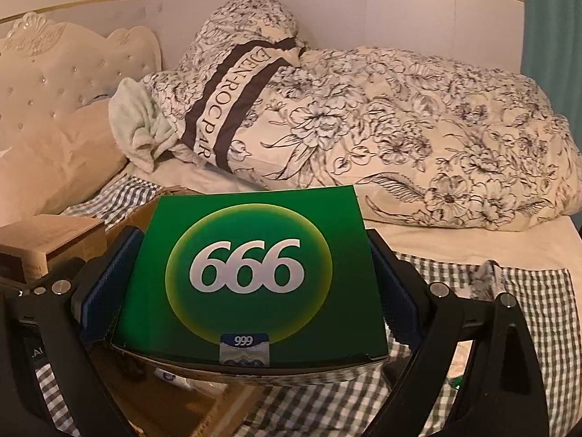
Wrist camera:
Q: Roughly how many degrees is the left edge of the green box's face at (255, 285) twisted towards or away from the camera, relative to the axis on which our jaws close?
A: 8 degrees away
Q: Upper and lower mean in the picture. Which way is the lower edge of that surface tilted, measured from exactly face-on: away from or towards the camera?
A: Towards
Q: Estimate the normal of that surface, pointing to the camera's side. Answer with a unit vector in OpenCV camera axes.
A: (-0.03, -0.58, -0.81)
